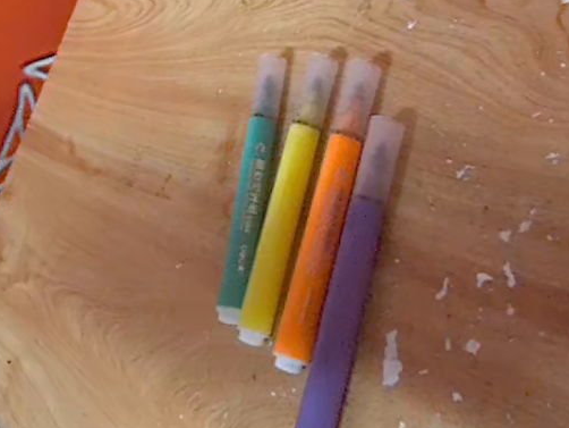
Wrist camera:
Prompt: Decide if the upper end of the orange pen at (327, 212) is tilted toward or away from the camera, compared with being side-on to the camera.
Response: away

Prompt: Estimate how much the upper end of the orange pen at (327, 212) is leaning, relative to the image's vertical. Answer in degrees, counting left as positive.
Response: -14

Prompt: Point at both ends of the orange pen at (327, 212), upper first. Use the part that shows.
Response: (364, 60) and (288, 372)

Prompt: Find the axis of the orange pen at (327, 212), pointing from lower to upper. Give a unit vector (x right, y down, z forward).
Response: [0.27, -0.95, 0.14]

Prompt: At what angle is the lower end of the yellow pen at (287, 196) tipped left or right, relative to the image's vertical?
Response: left by 14°

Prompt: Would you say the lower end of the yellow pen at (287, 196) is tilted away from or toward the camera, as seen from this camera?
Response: toward

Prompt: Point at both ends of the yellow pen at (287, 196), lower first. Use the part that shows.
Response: (249, 345) and (323, 54)

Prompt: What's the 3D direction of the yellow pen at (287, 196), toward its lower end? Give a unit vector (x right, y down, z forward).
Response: [-0.26, 0.95, -0.16]

